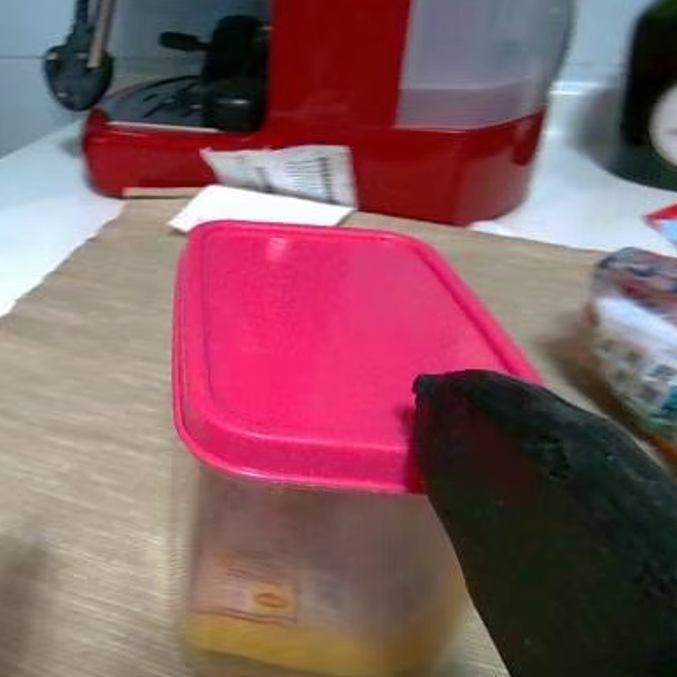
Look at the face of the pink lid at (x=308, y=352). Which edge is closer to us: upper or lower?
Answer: the lower edge
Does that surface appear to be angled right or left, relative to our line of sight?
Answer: right
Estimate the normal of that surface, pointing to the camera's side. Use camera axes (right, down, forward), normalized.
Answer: [0.13, -0.86, -0.49]
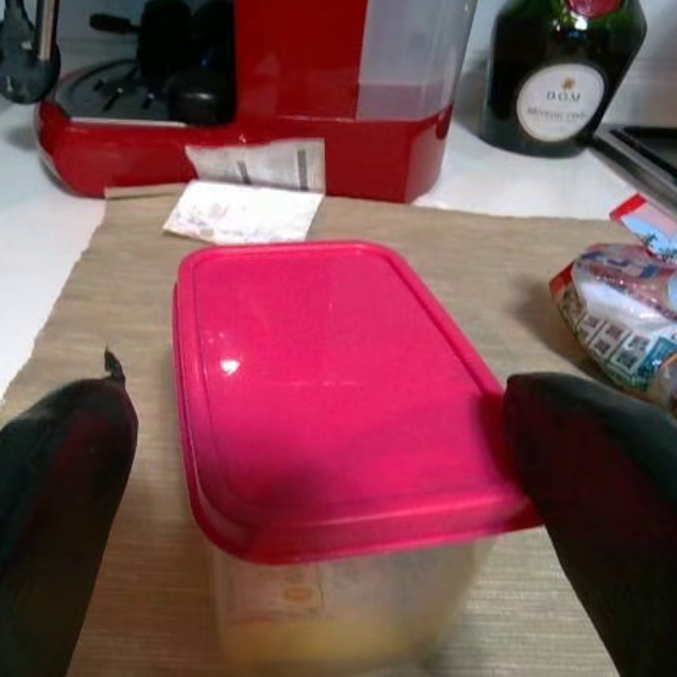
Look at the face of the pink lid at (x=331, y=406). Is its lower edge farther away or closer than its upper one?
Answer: closer
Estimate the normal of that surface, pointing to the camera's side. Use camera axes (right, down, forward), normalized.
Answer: [0.08, -0.80, -0.59]
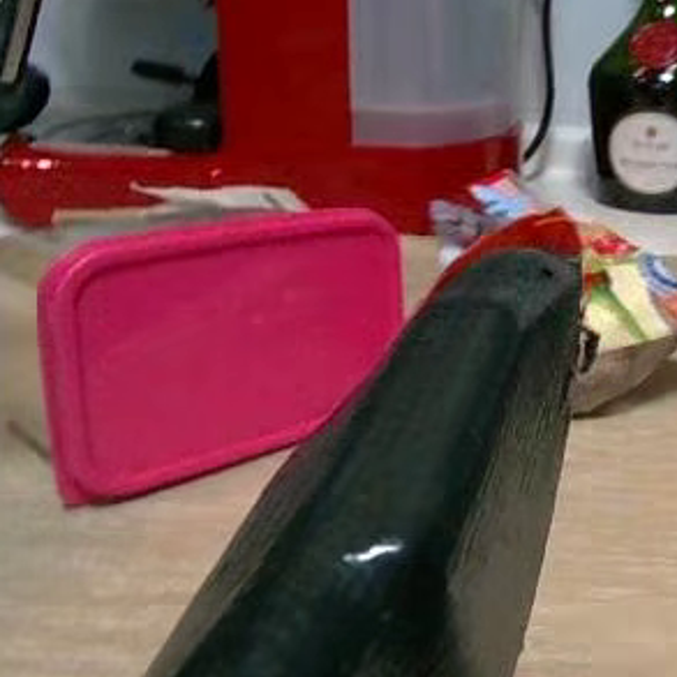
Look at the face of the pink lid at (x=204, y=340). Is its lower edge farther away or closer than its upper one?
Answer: farther away
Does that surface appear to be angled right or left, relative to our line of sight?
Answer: right
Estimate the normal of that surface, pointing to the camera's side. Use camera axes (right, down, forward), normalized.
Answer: [0.53, 0.16, -0.83]
